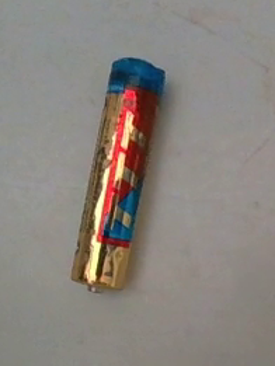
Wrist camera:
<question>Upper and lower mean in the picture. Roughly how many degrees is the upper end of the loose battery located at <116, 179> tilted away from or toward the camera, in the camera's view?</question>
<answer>away by 5°</answer>
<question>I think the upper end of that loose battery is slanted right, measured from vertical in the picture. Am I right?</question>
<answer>yes</answer>
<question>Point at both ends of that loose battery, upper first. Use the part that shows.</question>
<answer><142, 60> and <92, 291></answer>
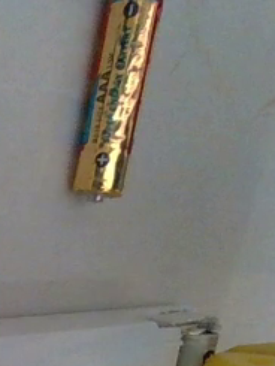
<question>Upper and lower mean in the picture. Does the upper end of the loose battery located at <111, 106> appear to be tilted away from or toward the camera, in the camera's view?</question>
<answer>away</answer>
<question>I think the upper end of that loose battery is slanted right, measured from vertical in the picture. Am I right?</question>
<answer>yes</answer>
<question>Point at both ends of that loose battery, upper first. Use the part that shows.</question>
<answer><133, 0> and <92, 200></answer>
